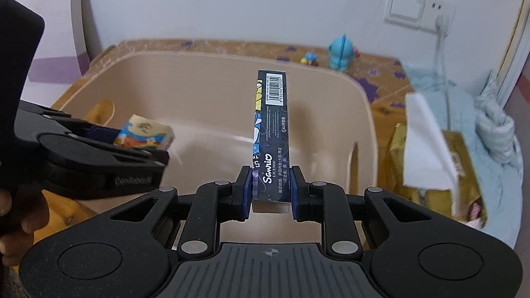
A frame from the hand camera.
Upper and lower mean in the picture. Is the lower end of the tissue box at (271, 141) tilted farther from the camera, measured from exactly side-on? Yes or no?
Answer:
No.
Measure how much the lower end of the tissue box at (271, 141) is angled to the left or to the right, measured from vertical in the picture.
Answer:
To the left by 1 degree.
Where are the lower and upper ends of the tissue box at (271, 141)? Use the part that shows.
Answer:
(270, 212) and (271, 70)
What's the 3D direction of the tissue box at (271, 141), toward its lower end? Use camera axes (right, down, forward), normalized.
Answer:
(-0.02, 0.84, -0.54)
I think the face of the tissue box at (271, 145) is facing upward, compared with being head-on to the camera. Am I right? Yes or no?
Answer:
Yes.
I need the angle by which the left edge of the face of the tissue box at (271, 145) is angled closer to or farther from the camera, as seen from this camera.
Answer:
Closer to the camera by 5 degrees.
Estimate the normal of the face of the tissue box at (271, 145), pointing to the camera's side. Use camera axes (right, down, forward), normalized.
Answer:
(0.05, -0.53, -0.84)
